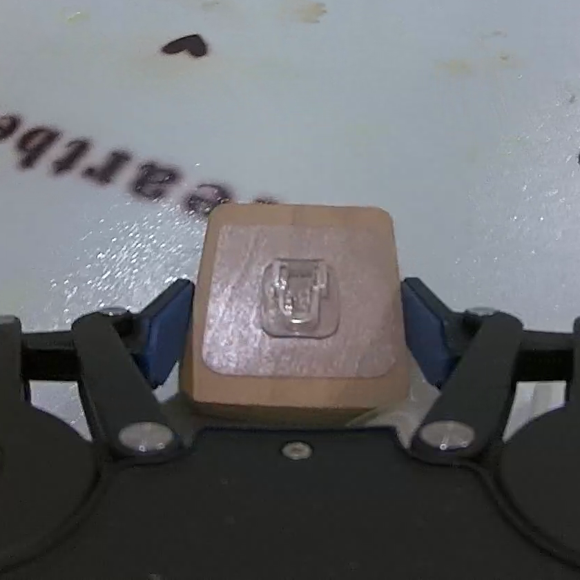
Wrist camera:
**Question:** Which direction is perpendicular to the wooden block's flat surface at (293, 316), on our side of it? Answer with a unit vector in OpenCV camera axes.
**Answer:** [-0.02, -0.47, -0.88]

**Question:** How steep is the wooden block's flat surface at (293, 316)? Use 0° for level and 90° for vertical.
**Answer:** 4°

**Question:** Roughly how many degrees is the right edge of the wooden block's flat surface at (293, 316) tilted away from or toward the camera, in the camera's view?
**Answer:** Toward by 1°

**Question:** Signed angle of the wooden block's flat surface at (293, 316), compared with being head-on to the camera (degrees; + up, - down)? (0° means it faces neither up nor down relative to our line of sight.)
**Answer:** 25

